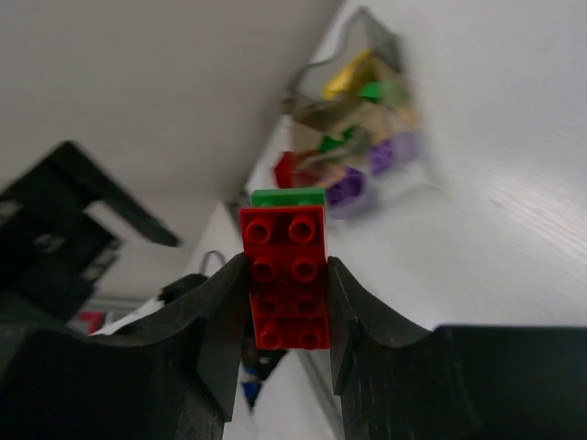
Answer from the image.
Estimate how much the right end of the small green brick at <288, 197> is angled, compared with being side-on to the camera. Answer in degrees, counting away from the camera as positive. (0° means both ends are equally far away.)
-5
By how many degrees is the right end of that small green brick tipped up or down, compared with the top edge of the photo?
4° up
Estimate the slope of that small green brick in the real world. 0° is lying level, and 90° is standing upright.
45°
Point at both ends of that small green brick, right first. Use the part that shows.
<324, 195> and <251, 200>
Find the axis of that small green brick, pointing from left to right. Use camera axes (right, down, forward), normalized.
(0.99, -0.06, -0.08)
